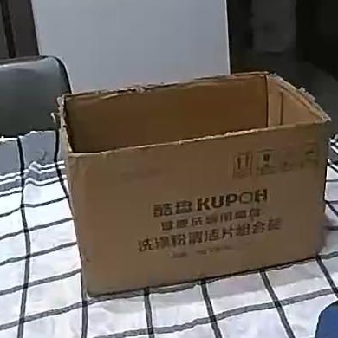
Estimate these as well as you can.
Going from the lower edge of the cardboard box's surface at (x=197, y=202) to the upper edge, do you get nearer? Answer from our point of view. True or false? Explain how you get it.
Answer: Normal (right, down, forward): [0.20, 0.47, -0.86]
Result: true
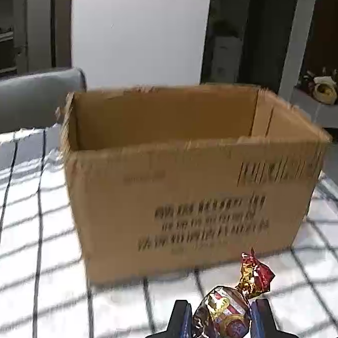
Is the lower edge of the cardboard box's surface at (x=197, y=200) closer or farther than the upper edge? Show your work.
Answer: Normal (right, down, forward): [0.23, 0.54, -0.81]
Result: farther
